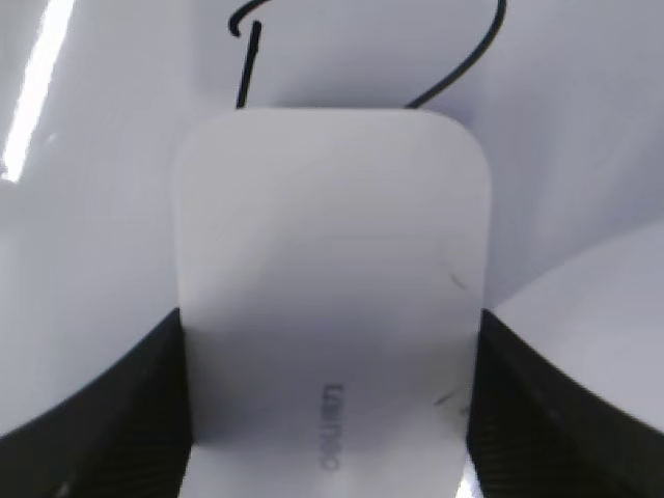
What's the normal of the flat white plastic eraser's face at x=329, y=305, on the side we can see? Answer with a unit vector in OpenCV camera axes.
x=0.02, y=0.29, z=-0.96
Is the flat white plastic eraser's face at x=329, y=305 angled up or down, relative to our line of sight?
down
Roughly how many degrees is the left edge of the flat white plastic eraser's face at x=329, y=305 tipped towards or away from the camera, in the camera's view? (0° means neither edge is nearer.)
towards by 1°
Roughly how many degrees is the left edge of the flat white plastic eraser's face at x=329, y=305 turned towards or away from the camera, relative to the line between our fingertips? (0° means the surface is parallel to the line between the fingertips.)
away by 1°
